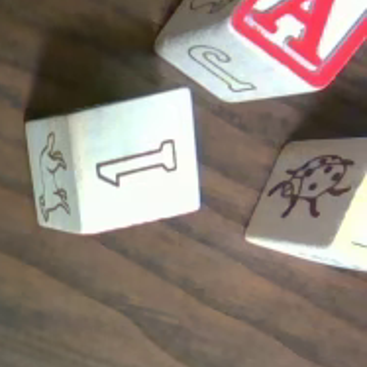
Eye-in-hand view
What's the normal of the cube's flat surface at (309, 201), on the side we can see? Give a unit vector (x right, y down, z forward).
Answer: [-0.80, -0.30, -0.53]
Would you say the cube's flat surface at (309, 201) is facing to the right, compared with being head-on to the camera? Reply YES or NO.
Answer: NO
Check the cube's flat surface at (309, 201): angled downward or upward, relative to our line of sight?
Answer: upward
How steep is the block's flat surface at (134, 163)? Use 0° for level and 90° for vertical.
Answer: 3°
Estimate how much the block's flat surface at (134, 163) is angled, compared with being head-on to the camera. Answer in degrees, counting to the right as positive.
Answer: 27
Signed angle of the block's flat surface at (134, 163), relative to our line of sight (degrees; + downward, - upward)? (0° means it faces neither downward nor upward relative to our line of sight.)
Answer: 2
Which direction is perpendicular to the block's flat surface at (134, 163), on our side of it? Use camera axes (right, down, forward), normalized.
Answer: [0.50, 0.07, -0.87]
